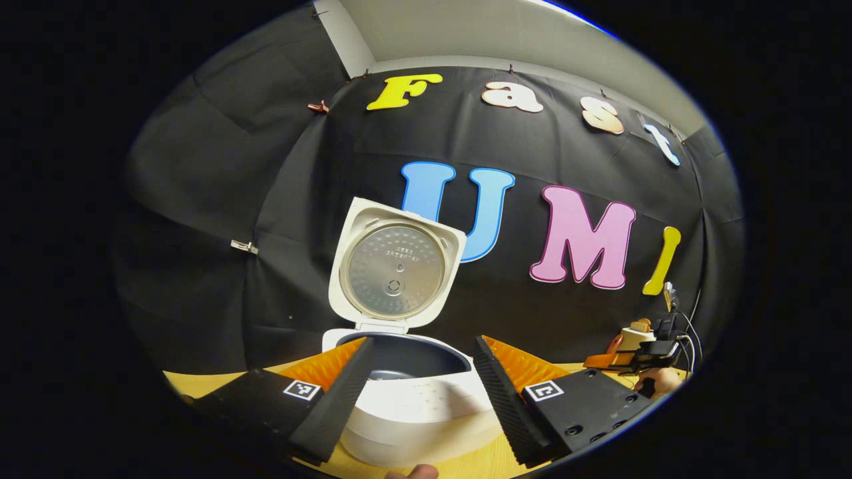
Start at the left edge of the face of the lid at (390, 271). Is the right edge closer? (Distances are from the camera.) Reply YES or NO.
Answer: NO
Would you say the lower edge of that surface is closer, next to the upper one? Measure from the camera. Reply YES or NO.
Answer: NO
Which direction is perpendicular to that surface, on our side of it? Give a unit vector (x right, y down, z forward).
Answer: x=0.45, y=0.14, z=-0.88
